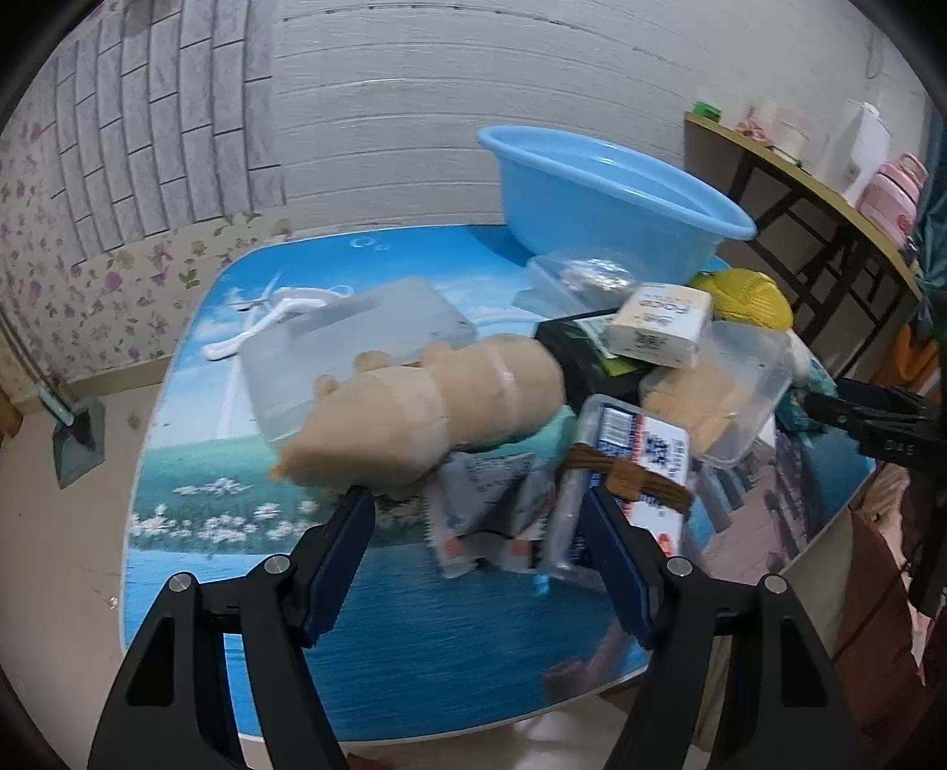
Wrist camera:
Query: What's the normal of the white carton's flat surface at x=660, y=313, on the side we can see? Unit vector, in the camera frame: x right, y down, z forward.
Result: [-0.24, -0.78, -0.58]
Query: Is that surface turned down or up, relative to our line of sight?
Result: Up.
